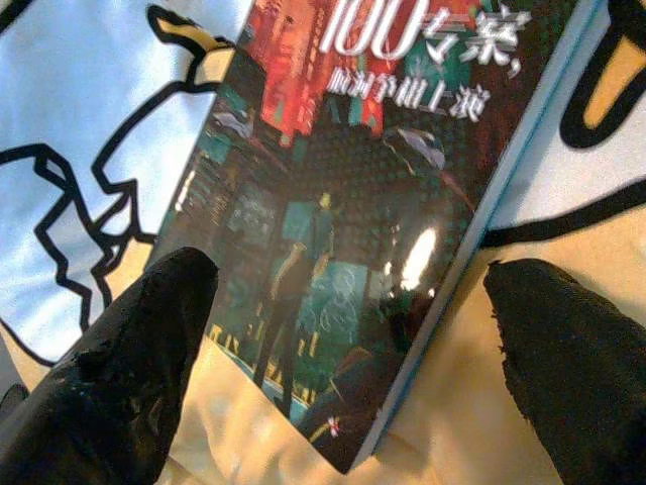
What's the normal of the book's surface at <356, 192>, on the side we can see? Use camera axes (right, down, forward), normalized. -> x=-0.64, y=-0.13, z=-0.76
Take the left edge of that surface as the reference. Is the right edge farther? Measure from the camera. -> No.
